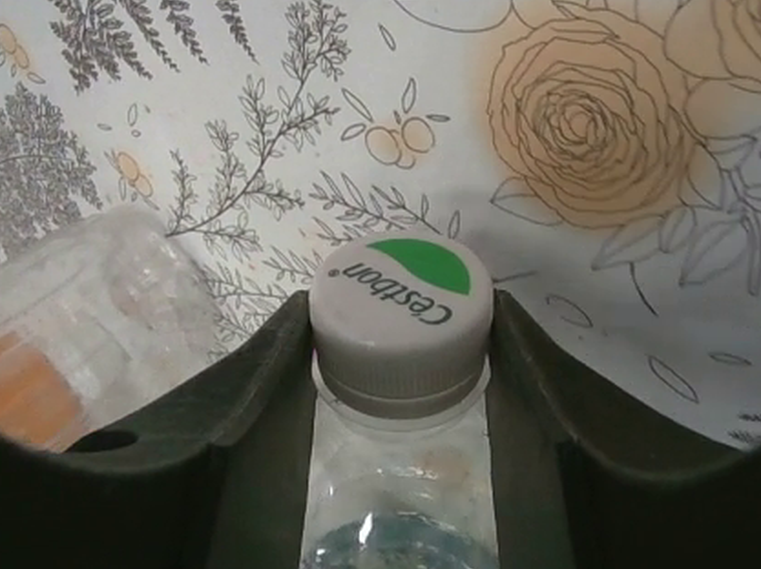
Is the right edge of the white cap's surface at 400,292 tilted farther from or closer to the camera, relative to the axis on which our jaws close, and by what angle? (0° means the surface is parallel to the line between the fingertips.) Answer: 1 deg closer to the camera.
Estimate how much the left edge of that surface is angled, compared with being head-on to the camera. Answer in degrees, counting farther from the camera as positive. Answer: 2
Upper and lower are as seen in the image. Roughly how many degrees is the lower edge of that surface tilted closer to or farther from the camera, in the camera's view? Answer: 47 deg closer to the camera.
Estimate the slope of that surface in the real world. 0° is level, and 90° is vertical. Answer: 86 deg.
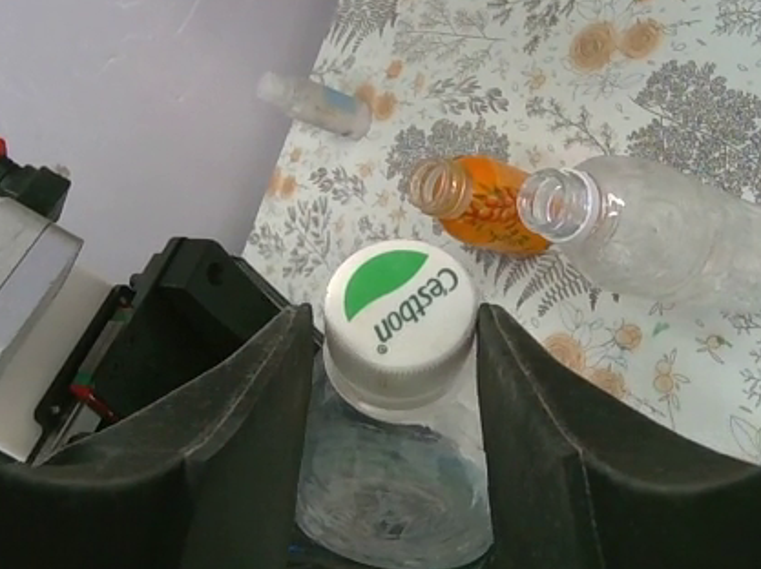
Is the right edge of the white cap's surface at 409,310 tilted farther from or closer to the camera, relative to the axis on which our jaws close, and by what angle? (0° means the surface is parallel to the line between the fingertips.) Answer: 3 deg farther from the camera.
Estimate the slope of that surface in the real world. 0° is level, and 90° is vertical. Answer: 51 deg.
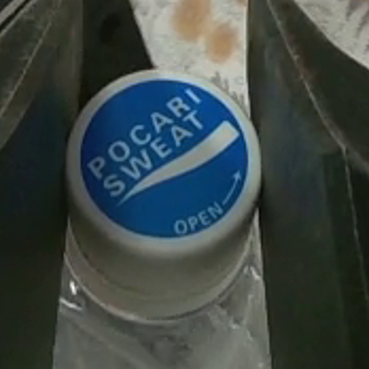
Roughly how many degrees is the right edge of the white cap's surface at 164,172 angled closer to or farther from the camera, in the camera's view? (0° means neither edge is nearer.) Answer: 1 deg farther from the camera.
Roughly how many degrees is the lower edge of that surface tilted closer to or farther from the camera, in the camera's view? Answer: 20 deg closer to the camera.
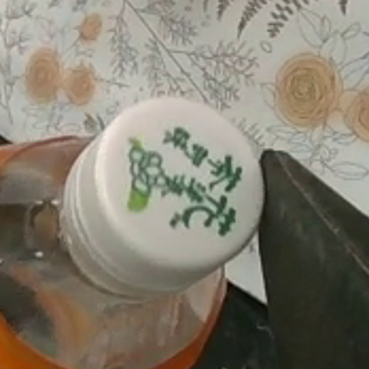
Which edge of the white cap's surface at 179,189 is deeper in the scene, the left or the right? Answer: The right edge.
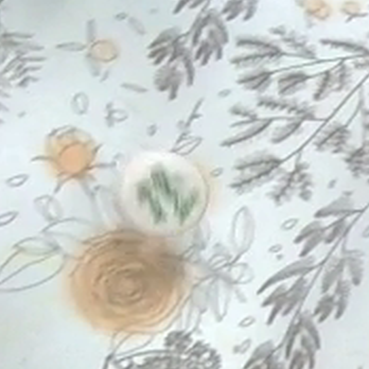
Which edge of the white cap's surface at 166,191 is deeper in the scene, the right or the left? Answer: The right edge.
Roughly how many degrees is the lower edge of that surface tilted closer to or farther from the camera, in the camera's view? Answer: 19 deg closer to the camera.
